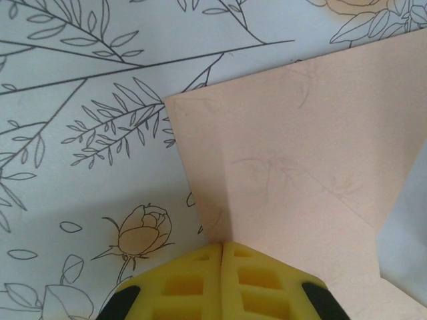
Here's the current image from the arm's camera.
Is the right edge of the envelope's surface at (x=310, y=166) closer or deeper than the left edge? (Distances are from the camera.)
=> Deeper
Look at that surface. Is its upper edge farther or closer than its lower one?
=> Closer
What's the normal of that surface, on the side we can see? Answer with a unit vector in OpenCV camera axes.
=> [0.23, 0.21, -0.95]
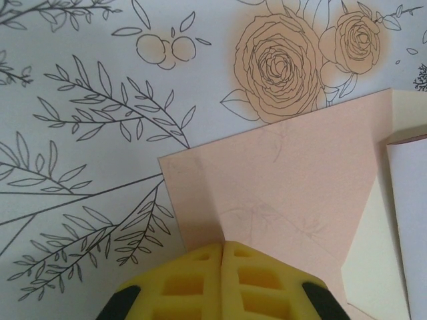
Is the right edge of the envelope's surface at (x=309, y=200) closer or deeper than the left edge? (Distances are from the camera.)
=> Deeper
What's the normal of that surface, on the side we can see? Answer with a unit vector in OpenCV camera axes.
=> [0.34, 0.06, -0.94]
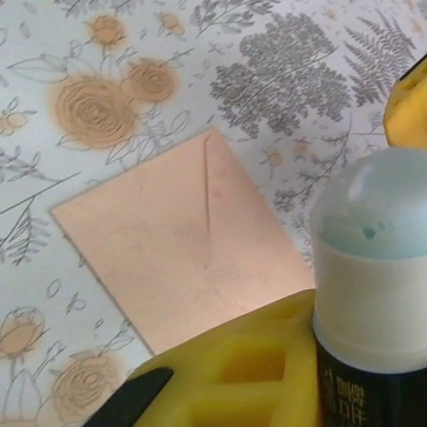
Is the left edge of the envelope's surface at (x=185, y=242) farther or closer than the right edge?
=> Closer
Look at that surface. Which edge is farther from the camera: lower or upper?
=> Upper
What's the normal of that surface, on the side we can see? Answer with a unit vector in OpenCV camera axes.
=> [0.46, -0.24, -0.86]
